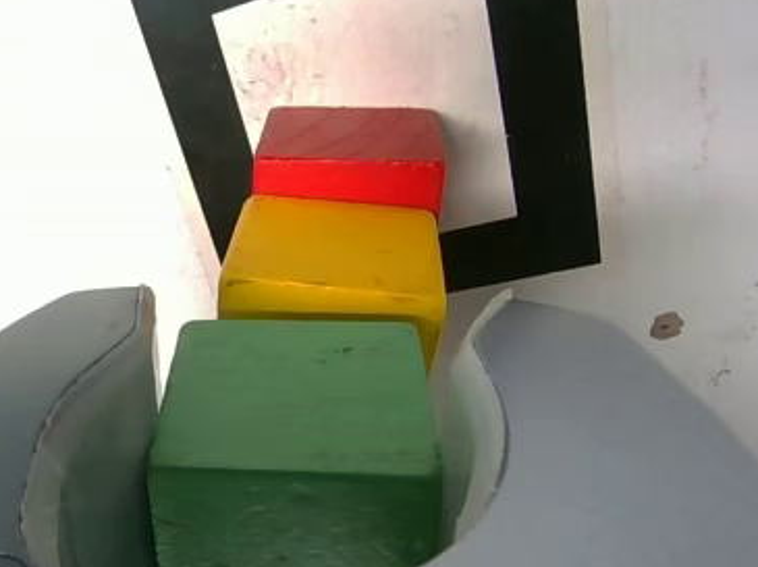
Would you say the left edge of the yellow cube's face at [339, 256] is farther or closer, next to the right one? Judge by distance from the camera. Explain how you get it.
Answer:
Normal (right, down, forward): [0.11, -0.85, -0.52]
Result: closer
